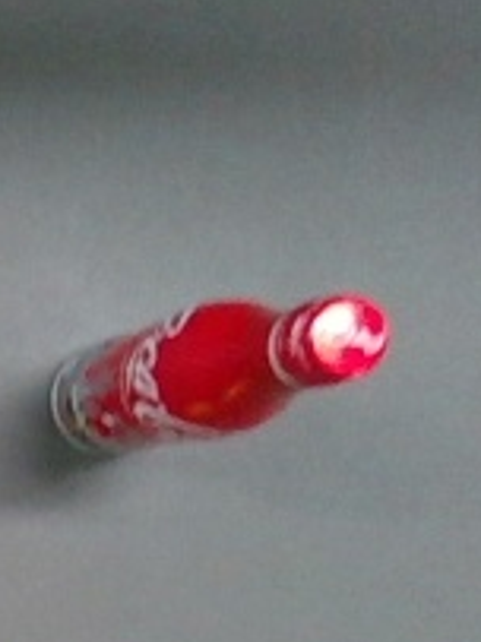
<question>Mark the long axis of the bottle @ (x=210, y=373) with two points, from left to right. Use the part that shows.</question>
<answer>(x=53, y=416) and (x=388, y=324)</answer>
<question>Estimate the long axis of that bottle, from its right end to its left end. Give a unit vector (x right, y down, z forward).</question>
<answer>(-0.61, 0.19, 0.77)</answer>
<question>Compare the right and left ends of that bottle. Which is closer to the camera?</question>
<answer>Right</answer>
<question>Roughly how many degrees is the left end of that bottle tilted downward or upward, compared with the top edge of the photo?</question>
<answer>Down by 15°</answer>
